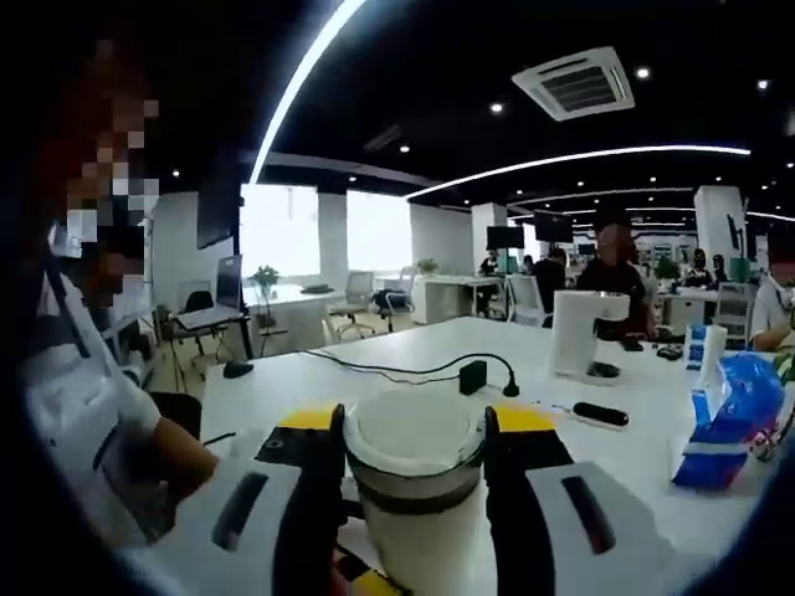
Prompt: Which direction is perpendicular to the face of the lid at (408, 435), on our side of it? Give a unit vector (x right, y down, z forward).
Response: (0.00, -0.94, -0.34)

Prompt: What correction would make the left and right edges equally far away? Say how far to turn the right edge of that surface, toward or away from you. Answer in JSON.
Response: {"turn": "toward", "degrees": 1}

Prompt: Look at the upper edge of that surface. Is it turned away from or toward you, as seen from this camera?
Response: Away

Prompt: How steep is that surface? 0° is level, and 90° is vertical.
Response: 13 degrees

